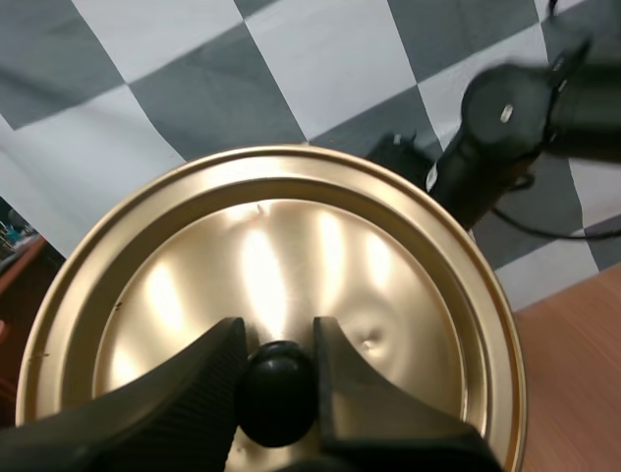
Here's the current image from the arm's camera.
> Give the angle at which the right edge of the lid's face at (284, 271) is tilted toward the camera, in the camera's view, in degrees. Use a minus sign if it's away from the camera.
4
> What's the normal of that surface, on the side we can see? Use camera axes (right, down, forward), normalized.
x=0.00, y=-0.18, z=-0.98
